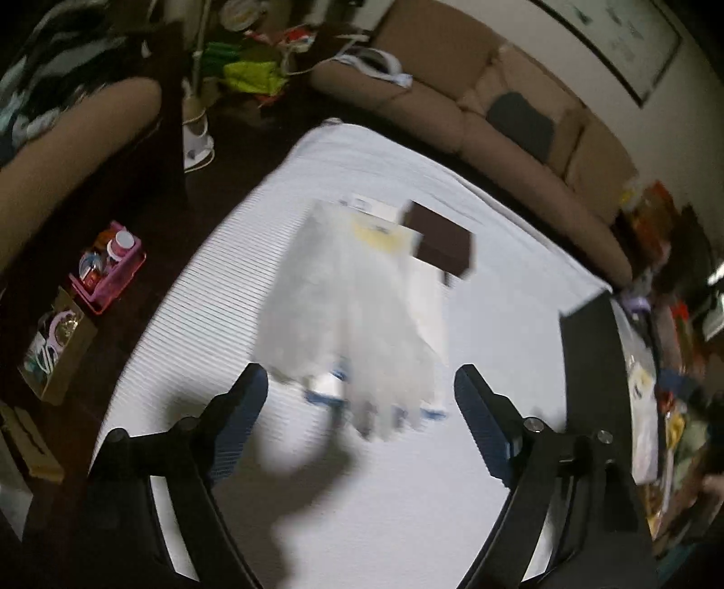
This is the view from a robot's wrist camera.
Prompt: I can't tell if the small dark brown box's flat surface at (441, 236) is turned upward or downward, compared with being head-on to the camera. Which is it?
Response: up

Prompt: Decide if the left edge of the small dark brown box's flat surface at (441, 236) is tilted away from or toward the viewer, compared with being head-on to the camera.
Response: toward

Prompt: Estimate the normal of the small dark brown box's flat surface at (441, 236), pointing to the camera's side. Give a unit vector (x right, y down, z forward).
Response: (0.32, -0.46, -0.83)

